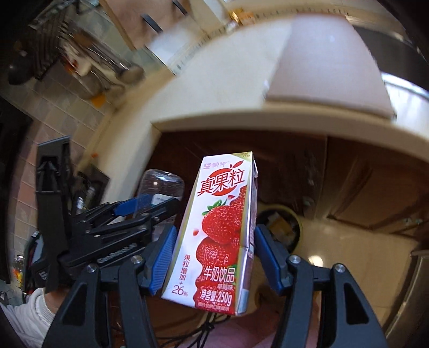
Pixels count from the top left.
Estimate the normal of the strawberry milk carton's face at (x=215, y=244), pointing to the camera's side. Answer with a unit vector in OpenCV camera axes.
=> x=-0.33, y=-0.62, z=-0.71
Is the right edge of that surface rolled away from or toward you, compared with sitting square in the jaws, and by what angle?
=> toward by 19 deg
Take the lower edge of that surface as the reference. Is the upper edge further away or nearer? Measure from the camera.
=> further away
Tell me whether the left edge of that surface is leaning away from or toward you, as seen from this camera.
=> away
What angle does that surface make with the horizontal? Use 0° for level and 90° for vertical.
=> 18 deg
